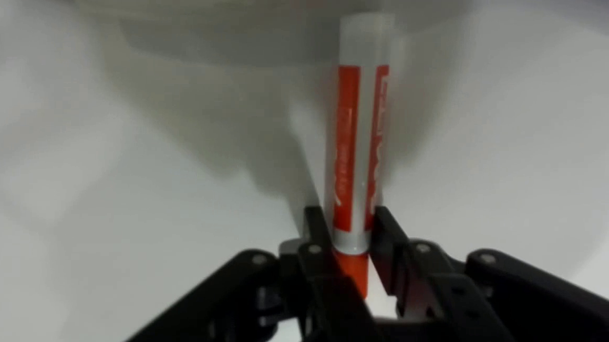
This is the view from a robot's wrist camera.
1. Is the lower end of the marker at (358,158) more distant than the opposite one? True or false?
True
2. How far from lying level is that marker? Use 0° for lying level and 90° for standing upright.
5 degrees
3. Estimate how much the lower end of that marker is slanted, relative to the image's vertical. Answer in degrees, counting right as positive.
-4
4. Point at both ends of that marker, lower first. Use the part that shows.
(349,295) and (367,12)
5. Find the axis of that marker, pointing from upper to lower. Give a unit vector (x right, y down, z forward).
[-0.01, 0.97, 0.26]
